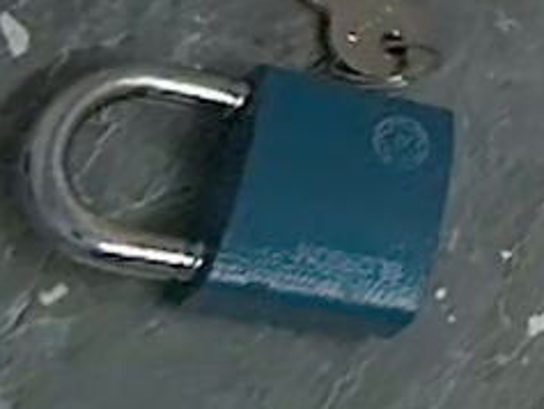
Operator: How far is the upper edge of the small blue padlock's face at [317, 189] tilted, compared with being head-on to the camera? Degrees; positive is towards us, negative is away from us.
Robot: -23
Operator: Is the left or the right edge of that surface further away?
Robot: Right.
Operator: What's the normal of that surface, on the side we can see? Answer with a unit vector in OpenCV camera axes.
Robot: x=0.37, y=-0.36, z=-0.85
